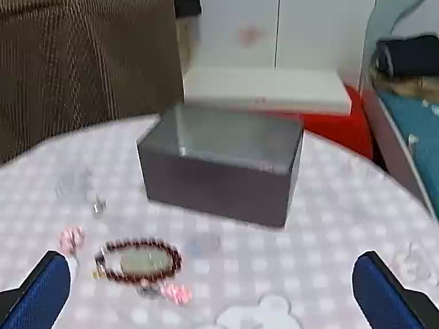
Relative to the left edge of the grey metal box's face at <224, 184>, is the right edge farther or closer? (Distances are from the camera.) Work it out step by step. Normal (right, down, forward): x=-0.31, y=0.57, z=-0.76
Result: closer
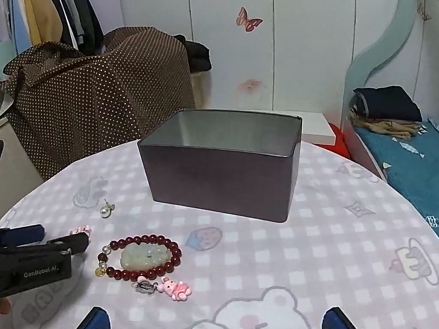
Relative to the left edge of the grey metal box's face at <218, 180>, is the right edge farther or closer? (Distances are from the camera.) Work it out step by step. Normal (right, down, forward): x=-0.34, y=0.50, z=-0.80
Result: closer
